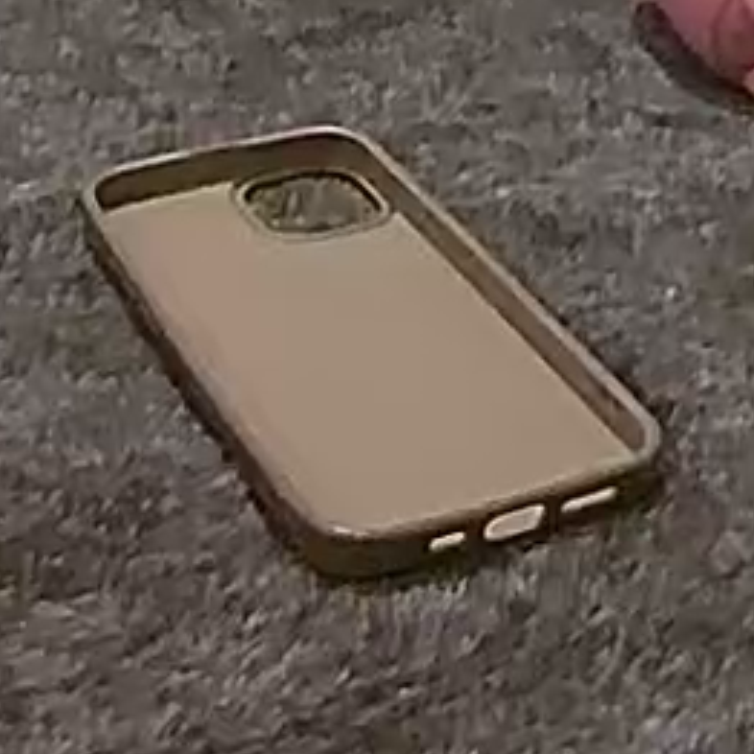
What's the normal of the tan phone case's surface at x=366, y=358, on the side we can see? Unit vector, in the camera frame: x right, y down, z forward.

x=0.02, y=-0.82, z=-0.57

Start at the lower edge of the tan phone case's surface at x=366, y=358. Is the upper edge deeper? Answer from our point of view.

Yes.

